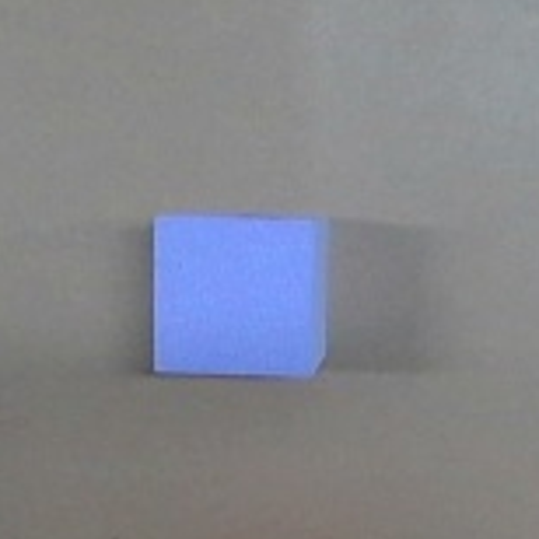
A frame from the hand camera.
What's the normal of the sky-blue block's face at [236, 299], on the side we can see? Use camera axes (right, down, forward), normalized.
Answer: x=-0.16, y=0.10, z=-0.98
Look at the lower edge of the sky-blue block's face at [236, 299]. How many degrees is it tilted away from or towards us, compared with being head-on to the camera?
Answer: 7° away
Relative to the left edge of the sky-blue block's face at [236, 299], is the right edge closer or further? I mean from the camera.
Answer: Closer
